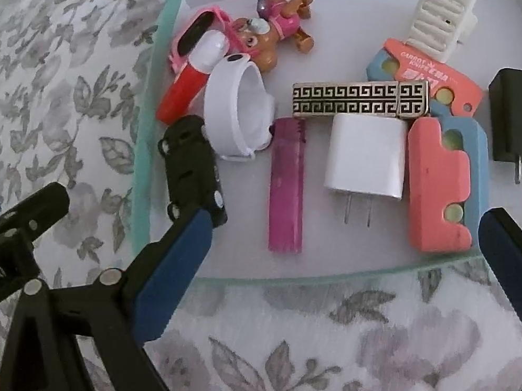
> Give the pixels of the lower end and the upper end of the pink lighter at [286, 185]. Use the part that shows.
[283, 253] and [290, 117]
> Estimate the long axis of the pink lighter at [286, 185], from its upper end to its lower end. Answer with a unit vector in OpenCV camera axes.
x=-0.07, y=0.99, z=-0.10
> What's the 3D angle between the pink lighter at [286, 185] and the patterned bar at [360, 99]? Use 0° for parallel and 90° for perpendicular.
83°
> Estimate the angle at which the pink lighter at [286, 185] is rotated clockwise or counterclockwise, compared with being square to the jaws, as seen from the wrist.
Clockwise by 1°
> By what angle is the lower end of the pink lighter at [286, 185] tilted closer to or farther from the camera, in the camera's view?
Closer to the camera by 8°
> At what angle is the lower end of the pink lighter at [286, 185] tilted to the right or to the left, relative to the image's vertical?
To the left by 3°
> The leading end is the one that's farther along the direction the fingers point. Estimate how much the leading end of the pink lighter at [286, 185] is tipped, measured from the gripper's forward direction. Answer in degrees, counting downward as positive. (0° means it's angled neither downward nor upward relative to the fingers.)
-54
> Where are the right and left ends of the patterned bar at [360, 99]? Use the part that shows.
[429, 99] and [292, 100]
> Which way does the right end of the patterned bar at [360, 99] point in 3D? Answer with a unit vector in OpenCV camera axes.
x=0.82, y=0.13, z=-0.55
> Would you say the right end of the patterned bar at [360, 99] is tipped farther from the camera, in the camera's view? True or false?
False
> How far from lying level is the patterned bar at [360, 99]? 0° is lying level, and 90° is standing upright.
12°
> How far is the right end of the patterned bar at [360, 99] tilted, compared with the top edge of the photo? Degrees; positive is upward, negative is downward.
0
